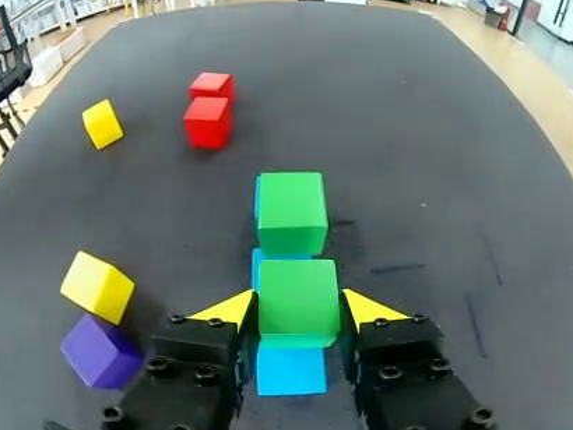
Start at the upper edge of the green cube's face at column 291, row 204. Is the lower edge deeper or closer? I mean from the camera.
Closer
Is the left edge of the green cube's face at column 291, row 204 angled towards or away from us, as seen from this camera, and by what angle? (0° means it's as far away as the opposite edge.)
Towards by 1°
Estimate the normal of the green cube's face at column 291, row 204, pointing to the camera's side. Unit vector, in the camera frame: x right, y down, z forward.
[0.00, -0.52, -0.85]
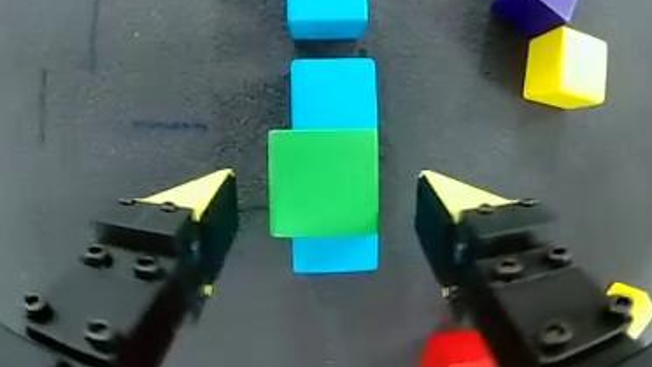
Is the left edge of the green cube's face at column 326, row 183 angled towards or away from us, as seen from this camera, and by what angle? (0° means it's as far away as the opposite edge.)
Towards by 2°
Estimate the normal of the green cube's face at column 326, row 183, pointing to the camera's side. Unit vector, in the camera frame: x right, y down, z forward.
[0.03, 0.14, -0.99]
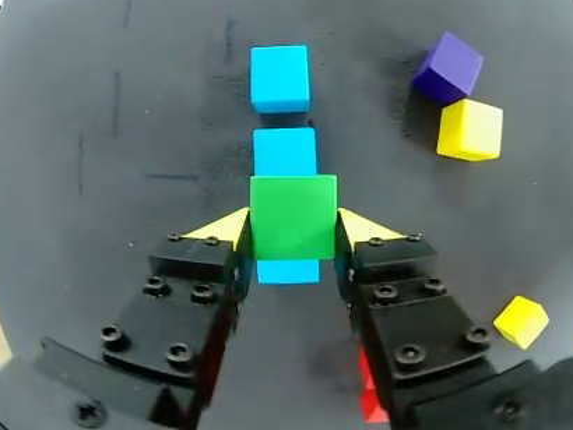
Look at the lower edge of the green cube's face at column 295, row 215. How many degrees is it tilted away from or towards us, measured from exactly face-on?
Towards by 3°
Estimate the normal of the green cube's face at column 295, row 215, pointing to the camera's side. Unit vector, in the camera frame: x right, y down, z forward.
[-0.01, -0.05, -1.00]
